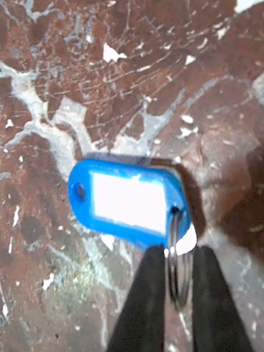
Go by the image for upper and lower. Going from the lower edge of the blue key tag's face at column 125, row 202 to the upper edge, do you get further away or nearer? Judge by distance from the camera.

nearer

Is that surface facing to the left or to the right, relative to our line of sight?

left

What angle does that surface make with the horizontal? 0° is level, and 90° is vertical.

2 degrees

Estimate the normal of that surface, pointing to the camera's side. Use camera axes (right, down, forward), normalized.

x=-0.60, y=0.32, z=-0.73

